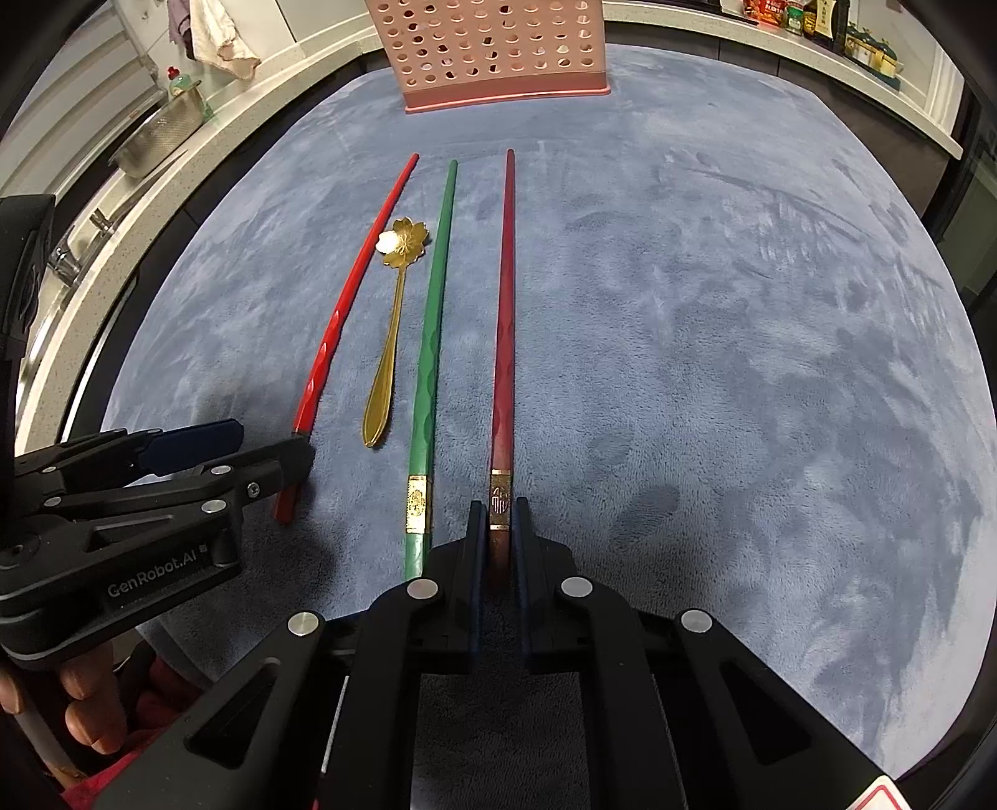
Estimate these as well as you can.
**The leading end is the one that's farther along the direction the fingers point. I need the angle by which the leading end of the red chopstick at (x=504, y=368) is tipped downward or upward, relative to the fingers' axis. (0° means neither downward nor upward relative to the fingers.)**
upward by 53 degrees

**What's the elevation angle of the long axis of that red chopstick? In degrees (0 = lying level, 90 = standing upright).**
1 degree

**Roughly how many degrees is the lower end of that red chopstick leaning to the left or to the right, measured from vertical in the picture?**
to the left by 2 degrees

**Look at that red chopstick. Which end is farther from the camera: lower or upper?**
the upper end

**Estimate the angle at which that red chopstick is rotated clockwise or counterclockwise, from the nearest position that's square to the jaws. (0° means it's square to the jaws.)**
clockwise by 2 degrees

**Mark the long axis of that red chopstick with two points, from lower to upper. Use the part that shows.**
(x=498, y=589) and (x=510, y=149)

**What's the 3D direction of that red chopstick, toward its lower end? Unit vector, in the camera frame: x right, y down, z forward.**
x=-0.03, y=0.91, z=-0.41

